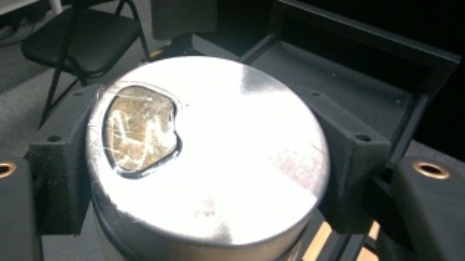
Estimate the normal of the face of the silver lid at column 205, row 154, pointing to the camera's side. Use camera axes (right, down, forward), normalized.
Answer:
x=0.17, y=-0.59, z=-0.79
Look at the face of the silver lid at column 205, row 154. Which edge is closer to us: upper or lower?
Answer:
Lower.
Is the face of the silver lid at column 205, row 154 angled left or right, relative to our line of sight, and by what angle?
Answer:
7 deg right.
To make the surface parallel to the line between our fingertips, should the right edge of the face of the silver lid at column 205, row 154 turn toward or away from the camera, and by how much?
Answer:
Turn it 1 deg toward the camera.
